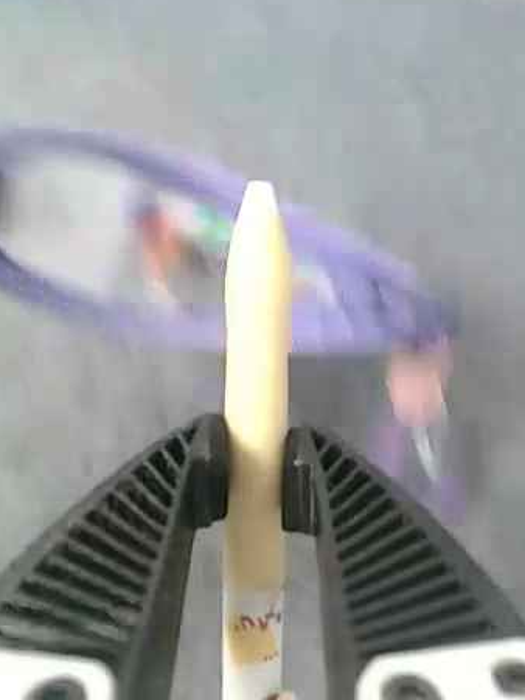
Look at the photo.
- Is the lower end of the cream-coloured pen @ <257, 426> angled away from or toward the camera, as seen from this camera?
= away from the camera
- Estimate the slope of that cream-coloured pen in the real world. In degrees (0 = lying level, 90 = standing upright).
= 39°
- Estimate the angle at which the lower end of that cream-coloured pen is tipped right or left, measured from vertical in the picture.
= 2° left
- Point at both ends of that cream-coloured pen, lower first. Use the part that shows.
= <249, 699> and <264, 182>
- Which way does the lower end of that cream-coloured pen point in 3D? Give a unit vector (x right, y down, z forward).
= (-0.03, 0.98, 0.19)
